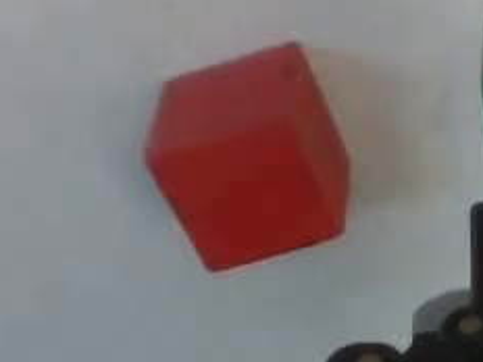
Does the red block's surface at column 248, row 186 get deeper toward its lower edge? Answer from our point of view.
yes
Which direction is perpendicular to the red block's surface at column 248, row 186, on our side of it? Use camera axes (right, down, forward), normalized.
x=-0.12, y=0.54, z=-0.84
